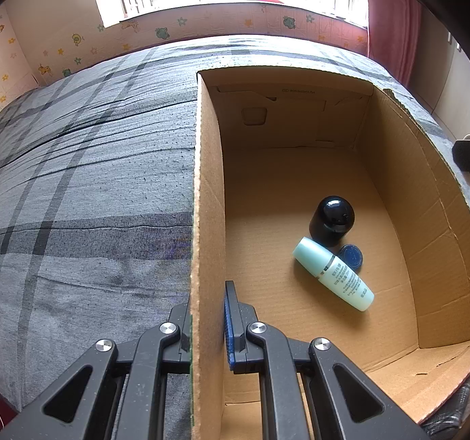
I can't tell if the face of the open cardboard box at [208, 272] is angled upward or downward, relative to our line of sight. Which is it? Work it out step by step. Normal (right, down, forward): [0.97, -0.17, -0.17]
Result: Up.
